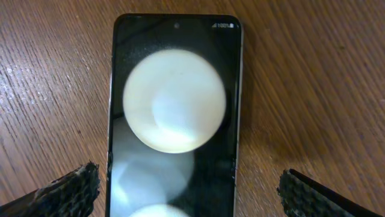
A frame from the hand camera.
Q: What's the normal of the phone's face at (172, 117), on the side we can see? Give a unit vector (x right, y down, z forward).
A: x=-0.07, y=0.00, z=-1.00
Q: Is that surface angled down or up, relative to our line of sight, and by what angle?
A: 2° down
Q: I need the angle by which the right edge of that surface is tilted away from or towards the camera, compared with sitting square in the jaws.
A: 4° towards
